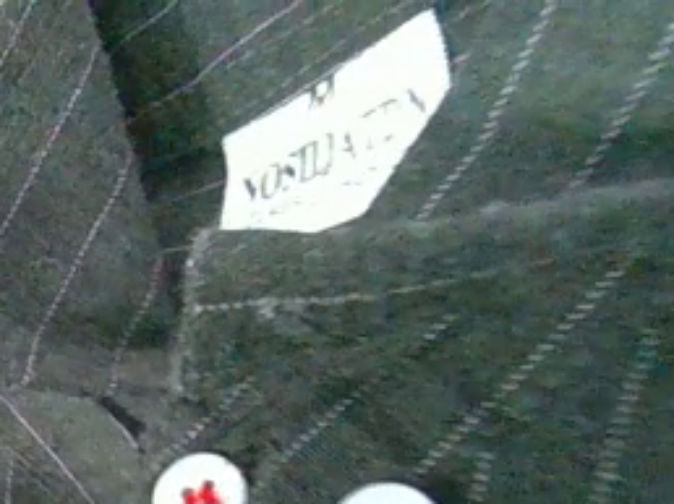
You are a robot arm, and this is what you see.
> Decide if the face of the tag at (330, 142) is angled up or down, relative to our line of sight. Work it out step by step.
Normal (right, down, forward): x=-0.54, y=-0.46, z=-0.70
Result: Up
